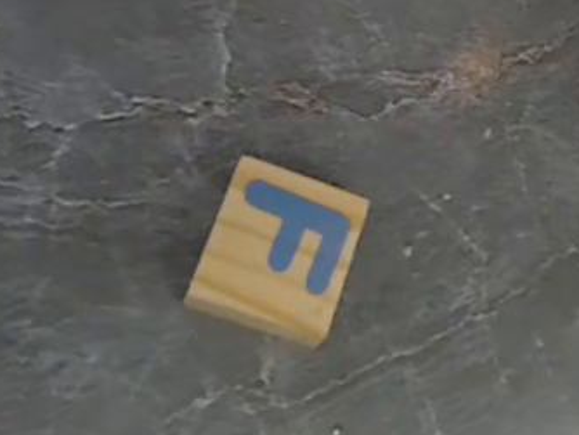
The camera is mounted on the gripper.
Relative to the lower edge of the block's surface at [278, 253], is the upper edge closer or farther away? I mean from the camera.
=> Farther away.
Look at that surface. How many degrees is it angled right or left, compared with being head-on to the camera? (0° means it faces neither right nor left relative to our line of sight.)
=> Right by 8 deg.
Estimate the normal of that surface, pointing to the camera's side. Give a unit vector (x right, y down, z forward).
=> x=0.14, y=-0.20, z=-0.97
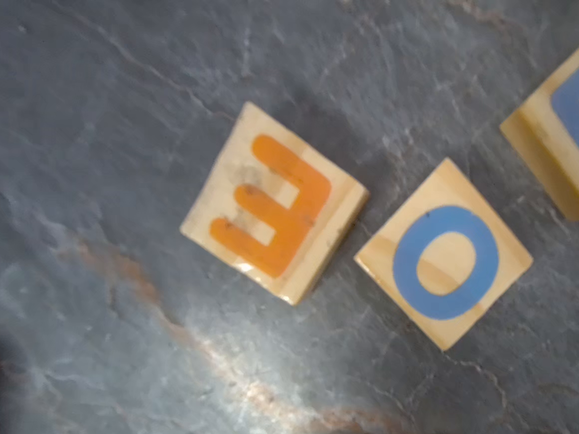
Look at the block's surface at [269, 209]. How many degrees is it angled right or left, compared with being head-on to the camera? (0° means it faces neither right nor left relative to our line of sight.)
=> Left by 18 deg.
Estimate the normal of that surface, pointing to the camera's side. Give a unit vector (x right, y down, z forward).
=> x=-0.26, y=-0.03, z=-0.96
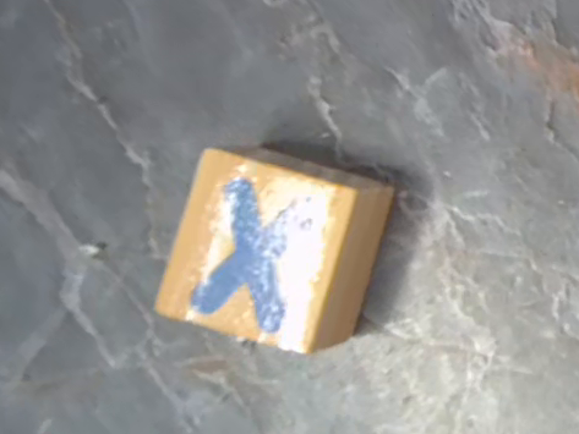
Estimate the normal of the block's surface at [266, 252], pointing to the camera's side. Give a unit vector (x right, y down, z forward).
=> x=-0.54, y=0.02, z=-0.84
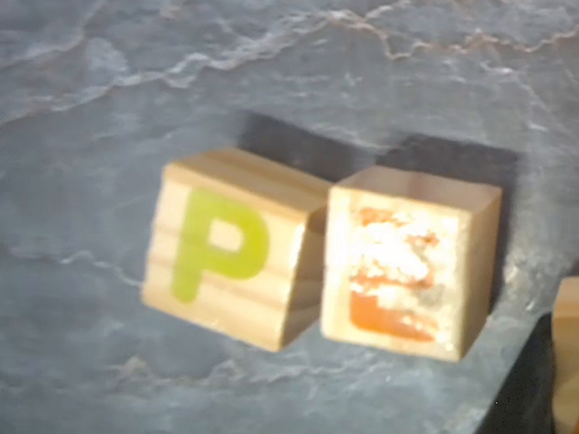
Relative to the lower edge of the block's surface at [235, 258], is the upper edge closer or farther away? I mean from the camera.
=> Closer.
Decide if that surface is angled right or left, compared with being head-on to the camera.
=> Left.
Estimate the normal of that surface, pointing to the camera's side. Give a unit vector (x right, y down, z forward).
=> x=-0.62, y=0.29, z=-0.73
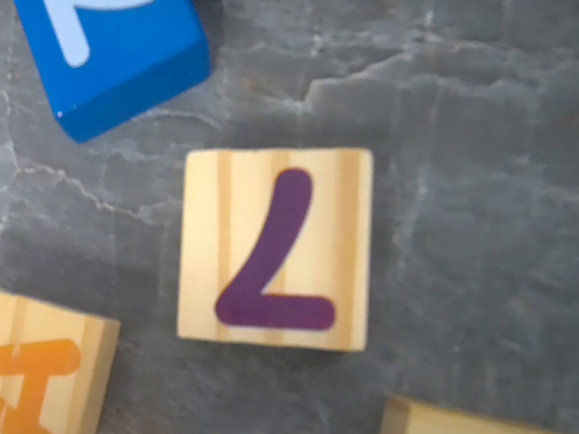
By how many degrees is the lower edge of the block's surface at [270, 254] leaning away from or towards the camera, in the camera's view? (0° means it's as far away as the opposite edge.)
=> Towards by 8 deg.
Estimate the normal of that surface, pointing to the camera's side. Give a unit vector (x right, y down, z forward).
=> x=0.09, y=-0.20, z=-0.98
